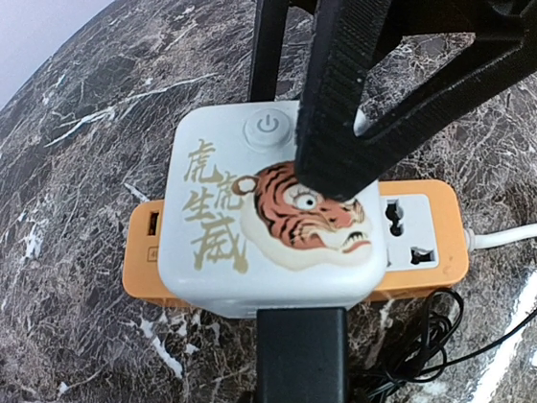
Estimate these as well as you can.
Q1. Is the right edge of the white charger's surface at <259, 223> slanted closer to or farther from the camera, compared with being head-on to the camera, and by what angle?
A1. closer by 8°

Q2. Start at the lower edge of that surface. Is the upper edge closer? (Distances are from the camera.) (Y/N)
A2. N

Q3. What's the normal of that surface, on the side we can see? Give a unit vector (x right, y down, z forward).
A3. (-0.10, -0.42, -0.90)

